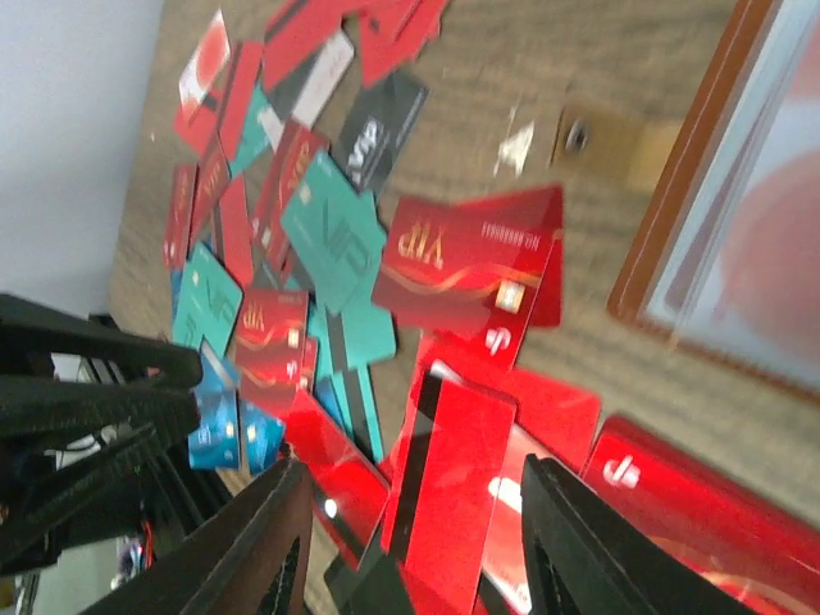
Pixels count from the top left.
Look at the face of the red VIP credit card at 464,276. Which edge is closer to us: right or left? The right edge.
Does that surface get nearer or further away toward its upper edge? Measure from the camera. Further away.
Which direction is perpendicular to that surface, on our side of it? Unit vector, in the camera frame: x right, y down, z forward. x=-0.68, y=-0.08, z=-0.73
